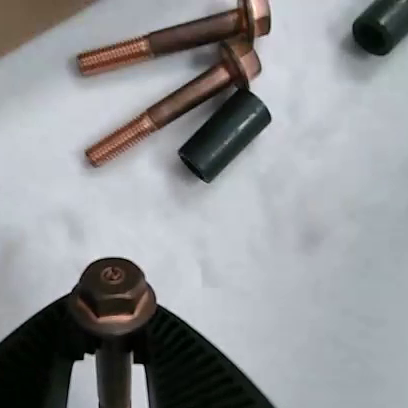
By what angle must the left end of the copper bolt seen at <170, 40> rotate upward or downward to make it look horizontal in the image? turn it 15 deg upward
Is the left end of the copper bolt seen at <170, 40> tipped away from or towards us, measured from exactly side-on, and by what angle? 2 deg away from us
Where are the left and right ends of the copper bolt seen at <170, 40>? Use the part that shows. <78, 66> and <270, 13>
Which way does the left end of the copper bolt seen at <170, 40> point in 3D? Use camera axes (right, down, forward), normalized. (-0.98, 0.19, 0.02)
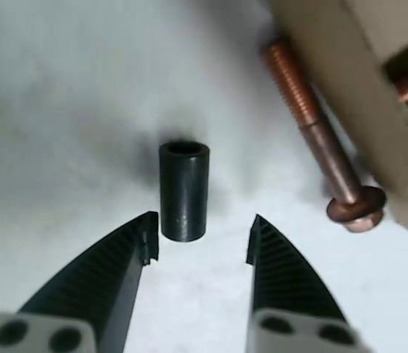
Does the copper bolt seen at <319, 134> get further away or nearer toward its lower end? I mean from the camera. further away
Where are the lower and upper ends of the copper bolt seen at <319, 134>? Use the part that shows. <368, 229> and <272, 43>
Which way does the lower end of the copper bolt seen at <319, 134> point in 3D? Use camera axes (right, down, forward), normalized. (0.52, 0.80, 0.29)
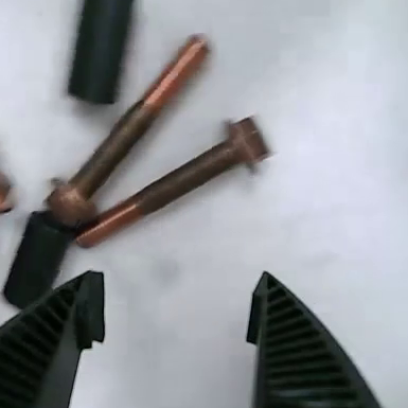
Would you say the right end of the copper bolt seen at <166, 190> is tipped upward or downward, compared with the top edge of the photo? upward
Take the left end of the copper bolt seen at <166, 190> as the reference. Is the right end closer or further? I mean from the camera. closer
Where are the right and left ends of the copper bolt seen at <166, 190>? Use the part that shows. <261, 134> and <76, 242>
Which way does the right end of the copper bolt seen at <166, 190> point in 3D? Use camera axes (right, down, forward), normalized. (0.87, -0.49, -0.12)
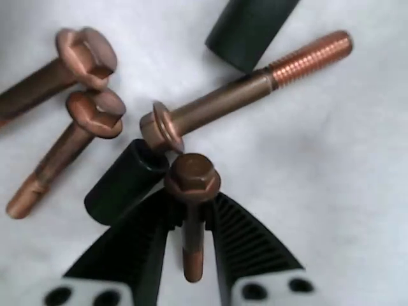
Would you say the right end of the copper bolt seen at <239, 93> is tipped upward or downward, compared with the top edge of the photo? upward
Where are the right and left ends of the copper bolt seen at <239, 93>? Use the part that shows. <350, 37> and <145, 140>
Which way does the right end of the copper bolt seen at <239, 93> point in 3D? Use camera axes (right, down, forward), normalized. (0.90, -0.43, -0.10)
